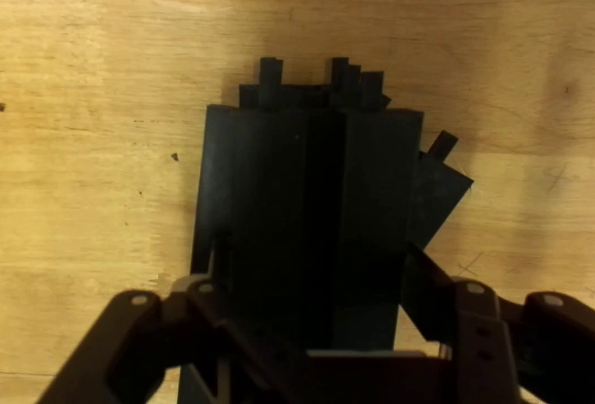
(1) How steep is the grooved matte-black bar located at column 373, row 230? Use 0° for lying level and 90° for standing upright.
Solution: 0°
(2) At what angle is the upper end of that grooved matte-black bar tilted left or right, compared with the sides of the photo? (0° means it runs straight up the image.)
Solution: right by 6°
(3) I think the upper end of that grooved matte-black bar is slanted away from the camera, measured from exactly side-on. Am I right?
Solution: nope
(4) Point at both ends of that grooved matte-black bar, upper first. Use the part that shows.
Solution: column 386, row 109 and column 360, row 353
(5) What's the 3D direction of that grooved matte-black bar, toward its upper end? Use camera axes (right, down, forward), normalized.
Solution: x=0.05, y=-0.96, z=-0.27
